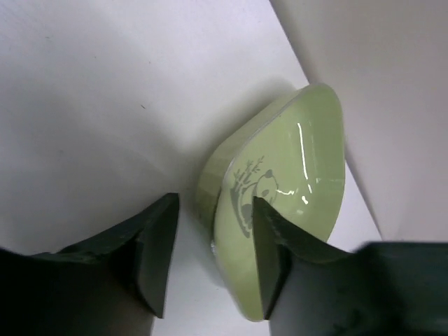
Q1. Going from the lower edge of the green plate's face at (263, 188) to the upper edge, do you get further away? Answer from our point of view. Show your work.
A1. Normal (right, down, forward): (0.62, 0.21, -0.75)
Result: No

